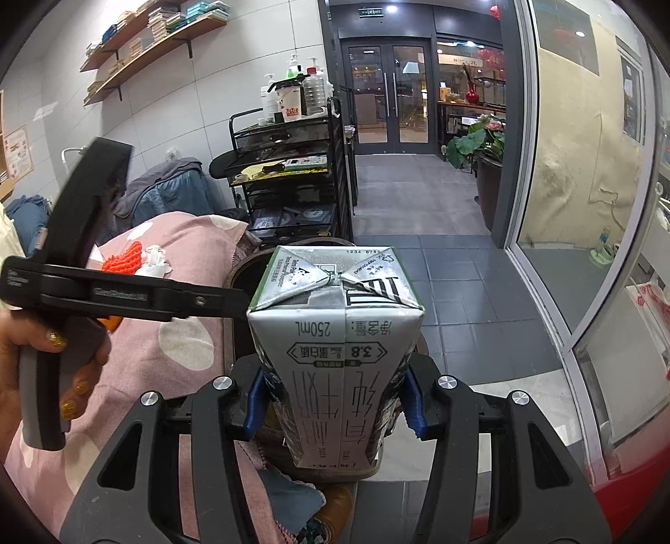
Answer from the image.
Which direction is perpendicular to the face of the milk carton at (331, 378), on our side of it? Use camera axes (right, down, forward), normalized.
(-0.01, 0.47, -0.88)

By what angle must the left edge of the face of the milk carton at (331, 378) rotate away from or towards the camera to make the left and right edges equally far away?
Turn it 2° towards the camera

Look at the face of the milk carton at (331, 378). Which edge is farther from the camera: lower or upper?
The lower edge

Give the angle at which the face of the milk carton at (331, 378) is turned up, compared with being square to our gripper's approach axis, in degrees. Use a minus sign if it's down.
-13

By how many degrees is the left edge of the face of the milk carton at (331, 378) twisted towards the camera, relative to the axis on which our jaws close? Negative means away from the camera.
0

